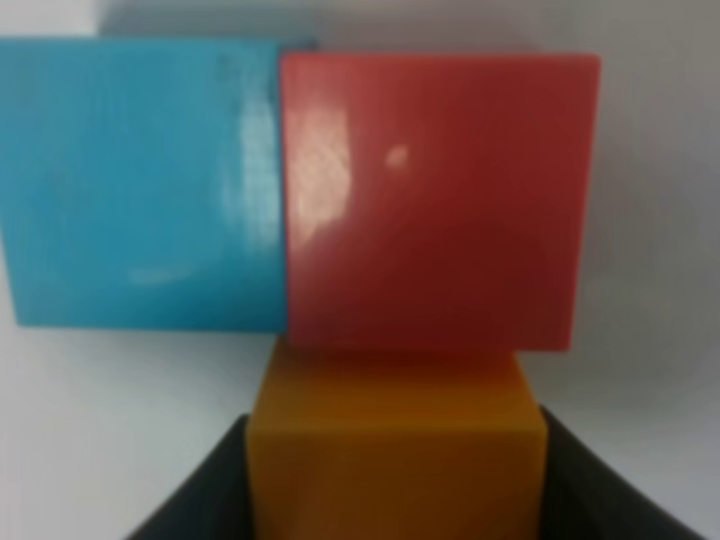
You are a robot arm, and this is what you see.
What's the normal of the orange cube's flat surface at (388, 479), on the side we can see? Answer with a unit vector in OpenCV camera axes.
x=0.01, y=0.28, z=-0.96
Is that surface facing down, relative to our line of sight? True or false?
true
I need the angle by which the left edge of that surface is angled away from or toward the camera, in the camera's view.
toward by 3°
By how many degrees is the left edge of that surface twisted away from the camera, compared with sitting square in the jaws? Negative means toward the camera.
1
